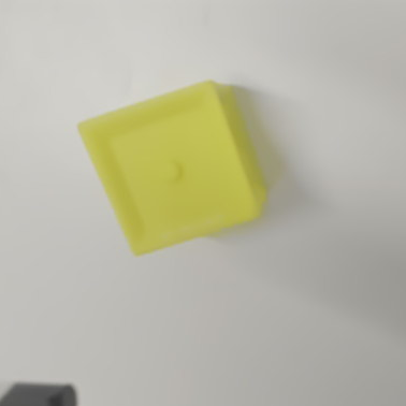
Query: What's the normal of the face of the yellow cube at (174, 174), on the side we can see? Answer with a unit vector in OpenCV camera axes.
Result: (-0.20, 0.18, -0.96)
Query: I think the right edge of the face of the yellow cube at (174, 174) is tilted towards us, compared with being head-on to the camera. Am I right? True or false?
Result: true
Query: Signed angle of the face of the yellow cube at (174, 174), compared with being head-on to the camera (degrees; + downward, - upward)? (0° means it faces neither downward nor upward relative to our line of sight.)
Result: 8
